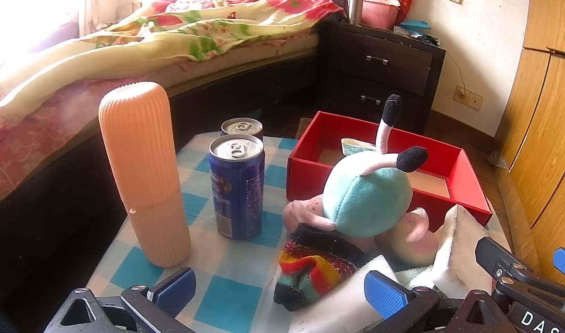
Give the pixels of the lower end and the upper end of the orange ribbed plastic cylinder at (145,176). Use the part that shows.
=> (171,266) and (130,84)
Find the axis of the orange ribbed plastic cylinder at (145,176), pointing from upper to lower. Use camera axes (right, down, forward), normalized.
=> x=-0.11, y=0.84, z=0.53
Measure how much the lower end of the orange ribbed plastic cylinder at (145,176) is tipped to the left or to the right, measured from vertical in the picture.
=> 13 degrees right.
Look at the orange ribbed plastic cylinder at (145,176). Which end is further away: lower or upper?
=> Lower.
